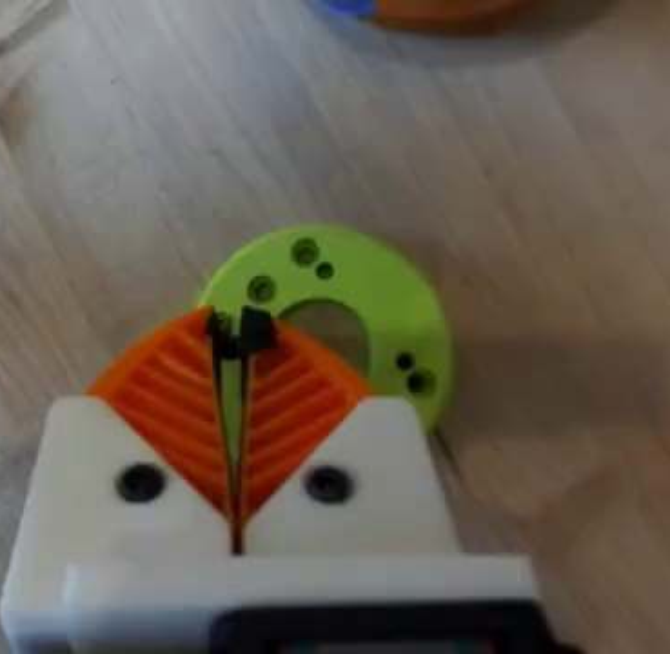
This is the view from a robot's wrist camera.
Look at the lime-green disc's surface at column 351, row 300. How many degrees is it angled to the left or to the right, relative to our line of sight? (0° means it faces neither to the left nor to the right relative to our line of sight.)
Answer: To the right by 8°
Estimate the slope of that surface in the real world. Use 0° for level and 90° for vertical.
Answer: 1°
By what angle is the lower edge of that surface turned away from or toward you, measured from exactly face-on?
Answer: Toward me by 7°
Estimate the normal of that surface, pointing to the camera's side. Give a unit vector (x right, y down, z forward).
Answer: x=0.12, y=-0.08, z=-0.99
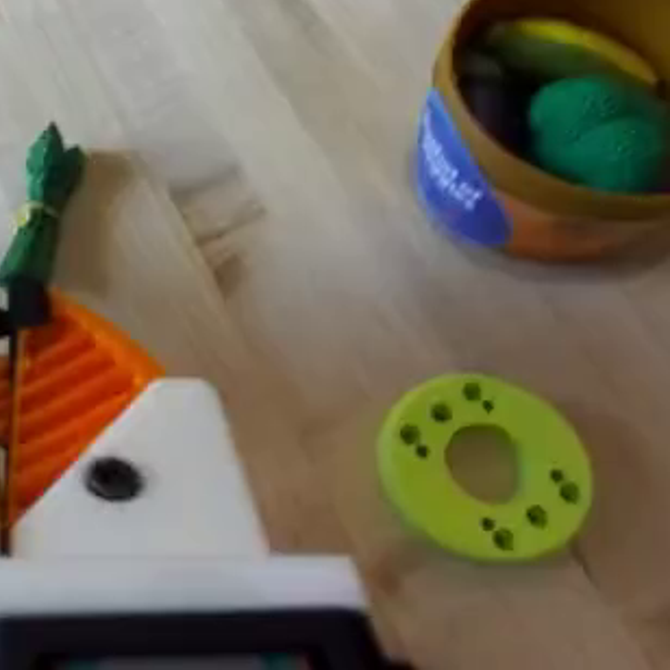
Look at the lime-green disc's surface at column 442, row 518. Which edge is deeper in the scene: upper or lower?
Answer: The upper edge
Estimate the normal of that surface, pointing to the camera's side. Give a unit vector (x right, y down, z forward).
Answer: x=0.24, y=-0.34, z=-0.91
